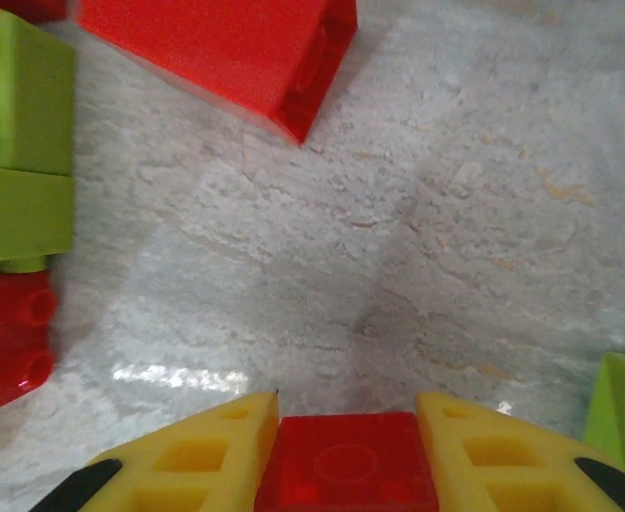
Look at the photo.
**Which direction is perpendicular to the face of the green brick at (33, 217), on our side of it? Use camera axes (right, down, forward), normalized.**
[0.99, 0.09, -0.13]

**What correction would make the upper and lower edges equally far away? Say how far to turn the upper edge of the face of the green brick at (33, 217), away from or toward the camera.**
Turn it 6 degrees away from the camera.

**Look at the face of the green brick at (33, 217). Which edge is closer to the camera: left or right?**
Left.

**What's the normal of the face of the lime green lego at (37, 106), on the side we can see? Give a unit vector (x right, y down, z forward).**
[0.99, 0.10, -0.13]

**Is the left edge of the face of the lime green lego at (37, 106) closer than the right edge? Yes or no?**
Yes.

